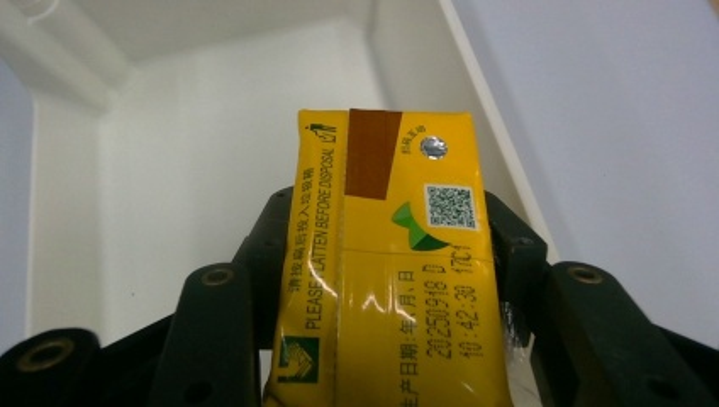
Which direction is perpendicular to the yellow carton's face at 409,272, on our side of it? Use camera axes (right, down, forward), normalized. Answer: x=0.02, y=-0.39, z=-0.92
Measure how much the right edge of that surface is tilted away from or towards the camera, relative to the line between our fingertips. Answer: 0°
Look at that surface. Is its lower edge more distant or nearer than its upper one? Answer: Nearer
